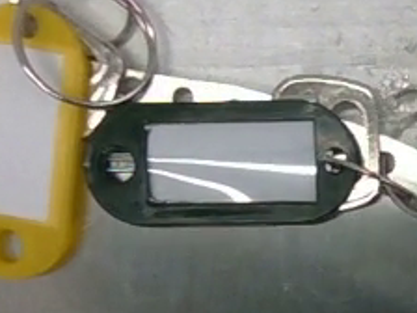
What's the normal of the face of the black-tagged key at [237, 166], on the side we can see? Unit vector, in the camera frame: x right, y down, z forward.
x=-0.23, y=-0.10, z=-0.97
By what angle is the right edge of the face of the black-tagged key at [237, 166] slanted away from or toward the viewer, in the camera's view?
toward the viewer by 11°
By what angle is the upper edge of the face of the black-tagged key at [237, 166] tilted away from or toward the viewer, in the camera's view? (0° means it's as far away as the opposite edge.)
away from the viewer by 5°
